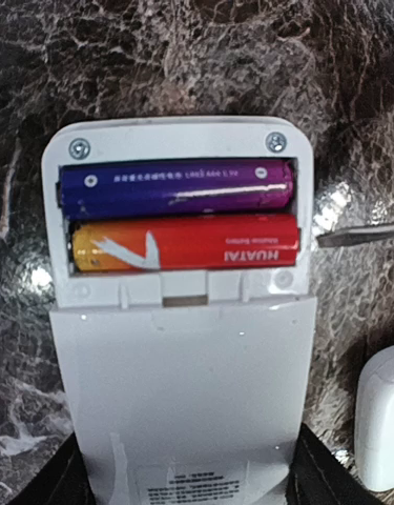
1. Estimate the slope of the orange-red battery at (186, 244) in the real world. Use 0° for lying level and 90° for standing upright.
1 degree.
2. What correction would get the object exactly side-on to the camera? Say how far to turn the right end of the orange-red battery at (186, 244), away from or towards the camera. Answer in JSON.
{"turn": "towards", "degrees": 3}
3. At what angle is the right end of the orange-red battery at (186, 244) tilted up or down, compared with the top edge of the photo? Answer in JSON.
{"direction": "up", "degrees": 2}
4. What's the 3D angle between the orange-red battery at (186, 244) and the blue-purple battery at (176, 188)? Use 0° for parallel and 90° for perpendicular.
3 degrees.
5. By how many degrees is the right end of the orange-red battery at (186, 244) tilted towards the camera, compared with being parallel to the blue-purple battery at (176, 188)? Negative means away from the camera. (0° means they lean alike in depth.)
2
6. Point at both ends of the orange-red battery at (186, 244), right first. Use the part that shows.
(299, 241) and (72, 247)
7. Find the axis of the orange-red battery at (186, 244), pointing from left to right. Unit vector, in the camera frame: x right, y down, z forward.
[1.00, -0.03, 0.07]
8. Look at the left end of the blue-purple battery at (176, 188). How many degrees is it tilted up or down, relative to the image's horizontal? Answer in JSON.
{"direction": "down", "degrees": 3}
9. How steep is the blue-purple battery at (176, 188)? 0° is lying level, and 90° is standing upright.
2 degrees.
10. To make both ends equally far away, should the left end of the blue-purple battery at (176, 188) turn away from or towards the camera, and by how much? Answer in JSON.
{"turn": "away", "degrees": 4}
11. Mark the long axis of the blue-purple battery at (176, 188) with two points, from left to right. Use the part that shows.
(59, 196) and (294, 184)
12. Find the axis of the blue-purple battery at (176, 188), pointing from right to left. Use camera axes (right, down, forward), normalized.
[-0.99, 0.06, -0.11]
